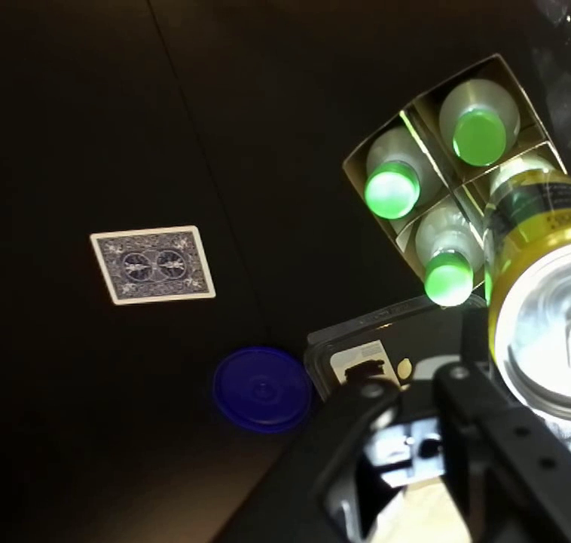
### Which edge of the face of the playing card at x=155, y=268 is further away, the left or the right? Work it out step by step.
Normal (right, down, forward): x=-0.33, y=0.36, z=-0.87
Result: The left edge.

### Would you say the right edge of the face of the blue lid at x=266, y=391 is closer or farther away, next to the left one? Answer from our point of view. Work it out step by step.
Normal (right, down, forward): x=-0.31, y=0.36, z=-0.88
Result: Closer.

